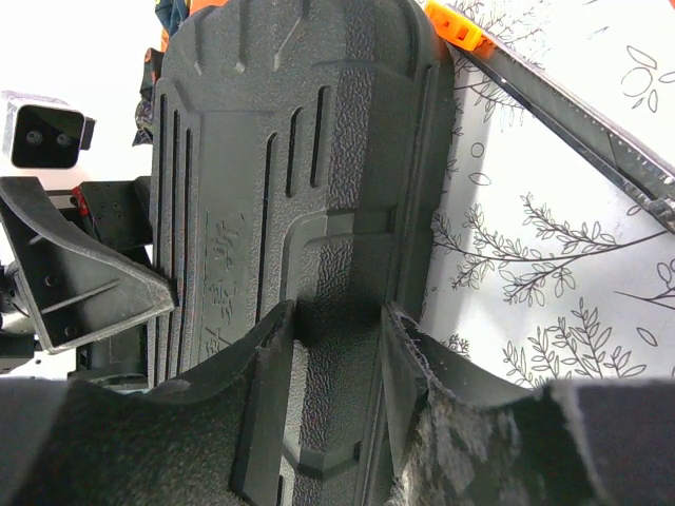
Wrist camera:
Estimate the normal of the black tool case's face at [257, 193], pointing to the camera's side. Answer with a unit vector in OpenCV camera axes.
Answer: (-0.73, 0.06, -0.68)
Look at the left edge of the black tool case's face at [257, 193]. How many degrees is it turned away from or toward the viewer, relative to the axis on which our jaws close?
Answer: away by 46 degrees
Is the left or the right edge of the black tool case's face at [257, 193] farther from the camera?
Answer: left
